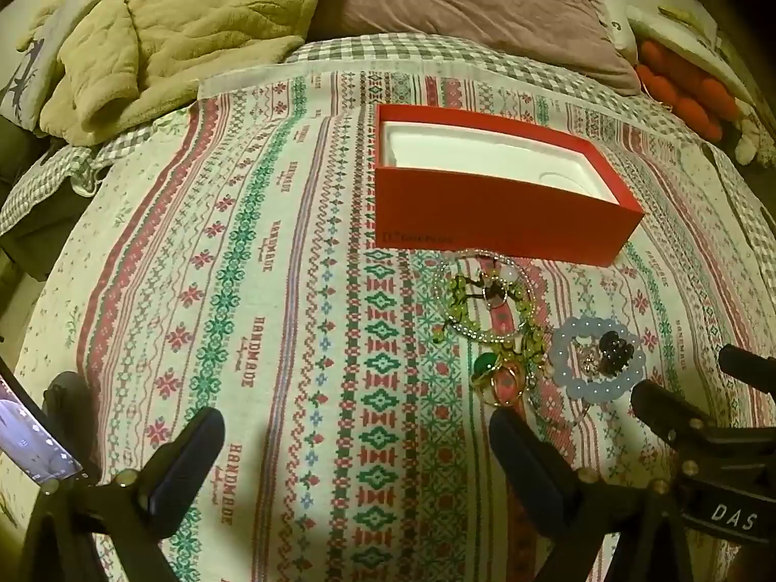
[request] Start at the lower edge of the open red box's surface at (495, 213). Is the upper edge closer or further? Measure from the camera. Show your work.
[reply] Normal (right, down, forward): (0.00, 0.81, -0.58)
Result: Closer.
